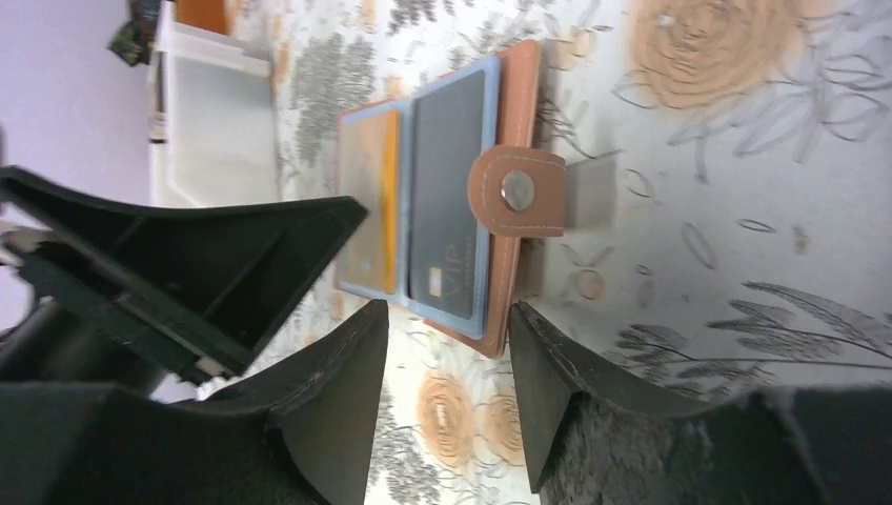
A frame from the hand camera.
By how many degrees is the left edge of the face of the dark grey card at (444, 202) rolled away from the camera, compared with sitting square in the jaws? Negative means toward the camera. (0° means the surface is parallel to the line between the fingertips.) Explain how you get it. Normal (right, down, forward): x=-0.81, y=0.00, z=-0.59
Line between the fingertips: x=1.00, y=-0.01, z=-0.02
Result: 53
